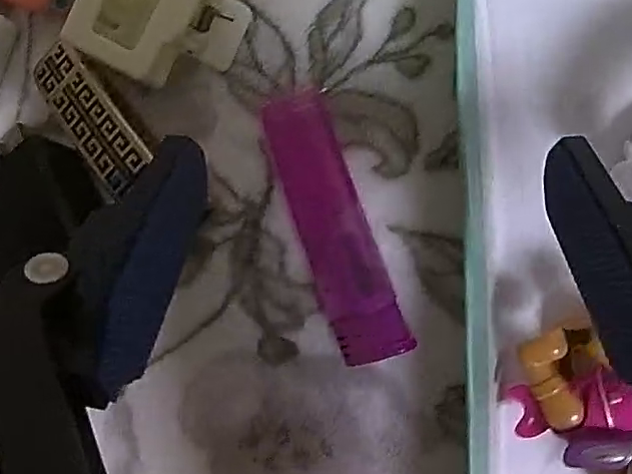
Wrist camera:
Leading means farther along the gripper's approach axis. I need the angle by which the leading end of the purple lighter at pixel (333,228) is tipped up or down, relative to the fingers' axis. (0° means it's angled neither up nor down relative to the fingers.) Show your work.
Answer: Ends: upper (293,93); lower (376,361)
Axis, lower to upper (right, down, forward): (-0.28, -0.96, 0.09)
Fingers: (0.08, -0.62, 0.78)
Result: 48° up
